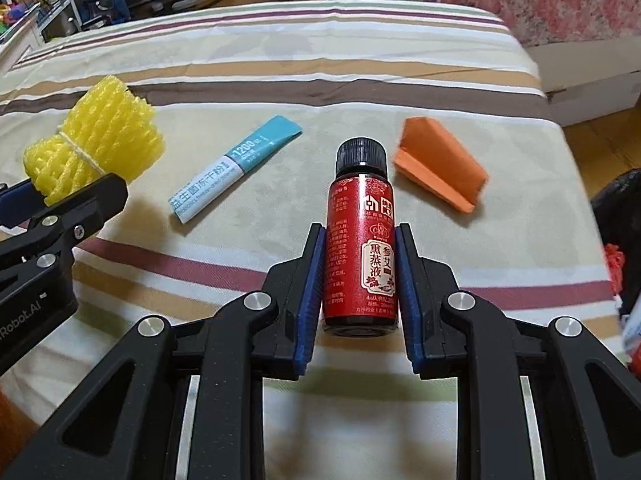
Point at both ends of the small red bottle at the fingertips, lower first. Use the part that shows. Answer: <360, 336> and <359, 137>
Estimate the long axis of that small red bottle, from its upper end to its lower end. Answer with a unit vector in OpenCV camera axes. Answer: [-0.06, 0.90, -0.43]
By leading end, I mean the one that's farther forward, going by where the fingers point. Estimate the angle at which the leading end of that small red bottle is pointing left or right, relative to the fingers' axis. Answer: 0 deg
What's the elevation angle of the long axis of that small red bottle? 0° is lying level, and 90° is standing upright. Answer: 4 deg
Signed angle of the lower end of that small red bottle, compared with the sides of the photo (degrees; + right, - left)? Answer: 0
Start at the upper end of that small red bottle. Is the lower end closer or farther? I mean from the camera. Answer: closer
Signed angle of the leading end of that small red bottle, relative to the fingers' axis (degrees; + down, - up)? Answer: -35
